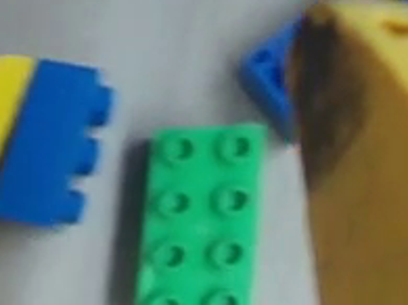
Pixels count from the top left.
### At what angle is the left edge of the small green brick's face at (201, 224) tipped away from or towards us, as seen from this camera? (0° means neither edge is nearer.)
5 degrees towards

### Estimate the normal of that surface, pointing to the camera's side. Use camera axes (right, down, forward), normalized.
[0.09, -0.15, -0.98]

